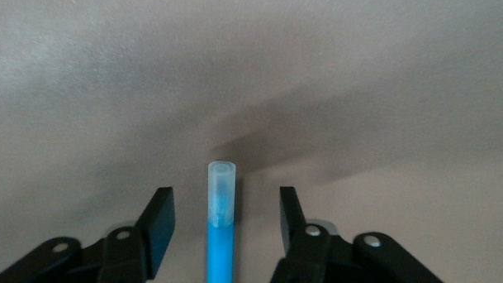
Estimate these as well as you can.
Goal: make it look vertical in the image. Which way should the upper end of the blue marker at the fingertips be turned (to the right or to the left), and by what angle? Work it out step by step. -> Ends: upper 222,161; lower 218,282
Result: turn it to the left by 2°
